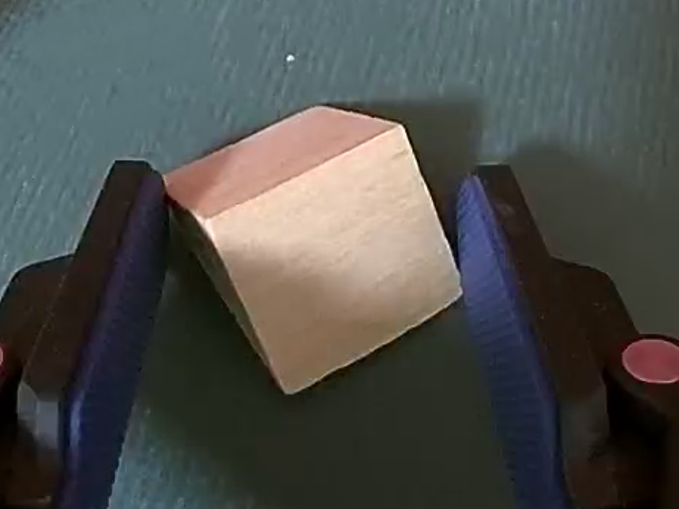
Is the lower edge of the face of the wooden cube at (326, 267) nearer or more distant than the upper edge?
more distant

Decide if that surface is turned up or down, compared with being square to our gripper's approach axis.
up

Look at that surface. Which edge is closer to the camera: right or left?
left

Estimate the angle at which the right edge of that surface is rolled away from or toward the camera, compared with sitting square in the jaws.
away by 19°

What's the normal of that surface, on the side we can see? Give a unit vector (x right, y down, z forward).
[0.37, 0.31, -0.88]

